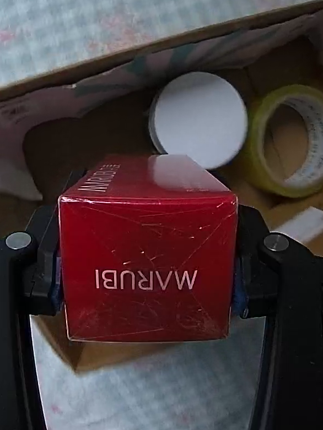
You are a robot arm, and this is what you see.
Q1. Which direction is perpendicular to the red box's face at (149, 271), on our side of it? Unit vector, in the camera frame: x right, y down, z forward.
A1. [0.07, 0.24, -0.97]

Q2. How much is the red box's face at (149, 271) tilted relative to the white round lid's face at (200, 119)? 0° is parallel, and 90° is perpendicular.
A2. 11°

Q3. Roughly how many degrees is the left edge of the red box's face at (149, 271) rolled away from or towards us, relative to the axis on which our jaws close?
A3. 1° towards us

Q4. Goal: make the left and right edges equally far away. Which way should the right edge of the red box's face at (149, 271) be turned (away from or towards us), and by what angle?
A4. Turn it 2° towards us

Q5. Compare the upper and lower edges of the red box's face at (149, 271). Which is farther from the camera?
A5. The lower edge

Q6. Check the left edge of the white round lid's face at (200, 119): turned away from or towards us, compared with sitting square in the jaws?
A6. Towards us

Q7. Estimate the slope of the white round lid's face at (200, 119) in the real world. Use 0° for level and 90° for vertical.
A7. 0°

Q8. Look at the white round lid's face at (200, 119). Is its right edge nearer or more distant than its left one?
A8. More distant

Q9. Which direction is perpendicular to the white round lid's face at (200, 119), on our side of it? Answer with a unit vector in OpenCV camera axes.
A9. [0.25, 0.18, -0.95]

